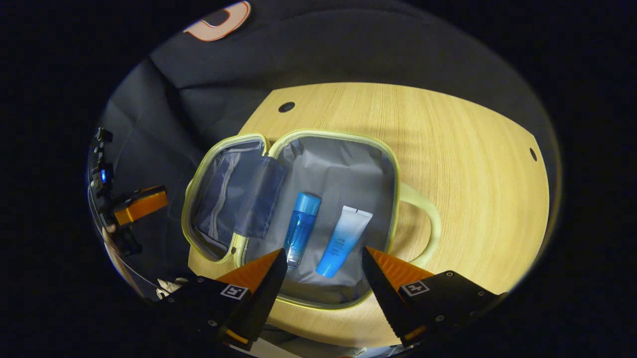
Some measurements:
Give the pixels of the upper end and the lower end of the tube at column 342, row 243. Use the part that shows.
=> column 358, row 209 and column 323, row 275
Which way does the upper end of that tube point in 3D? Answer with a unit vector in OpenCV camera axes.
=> (0.42, -0.85, 0.33)
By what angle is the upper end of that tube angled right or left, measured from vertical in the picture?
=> Right by 27°.
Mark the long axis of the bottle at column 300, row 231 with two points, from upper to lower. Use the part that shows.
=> column 312, row 194 and column 288, row 266
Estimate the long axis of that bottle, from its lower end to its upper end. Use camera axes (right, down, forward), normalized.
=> (0.27, -0.93, 0.26)
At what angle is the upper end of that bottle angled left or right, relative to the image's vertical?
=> Right by 18°.
